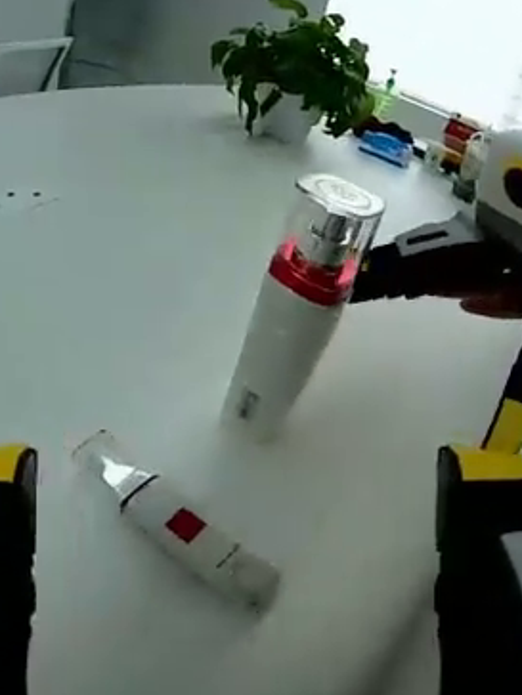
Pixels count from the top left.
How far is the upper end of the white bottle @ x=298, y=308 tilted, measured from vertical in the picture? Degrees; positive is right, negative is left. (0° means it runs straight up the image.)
22

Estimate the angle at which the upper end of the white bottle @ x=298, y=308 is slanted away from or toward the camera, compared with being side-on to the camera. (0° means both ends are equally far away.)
Toward by 35°.

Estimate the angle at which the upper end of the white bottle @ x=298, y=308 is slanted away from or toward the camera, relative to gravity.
Away by 4°.

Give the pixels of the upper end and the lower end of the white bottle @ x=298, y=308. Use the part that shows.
x=345, y=180 and x=245, y=433

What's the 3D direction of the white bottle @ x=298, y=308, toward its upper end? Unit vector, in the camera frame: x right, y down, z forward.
[0.27, -0.74, -0.62]

